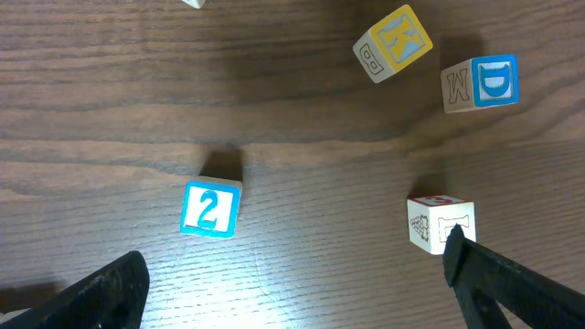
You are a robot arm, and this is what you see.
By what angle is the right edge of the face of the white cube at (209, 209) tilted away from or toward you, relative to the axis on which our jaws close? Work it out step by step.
Normal (right, down, forward): (0.12, 0.05, -0.99)
Line between the fingertips: (1.00, 0.01, 0.00)
Result: 6 degrees away from me.
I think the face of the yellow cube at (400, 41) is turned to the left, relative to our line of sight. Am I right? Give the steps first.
Normal (right, down, forward): (0.09, 0.05, -0.99)
Result: No.
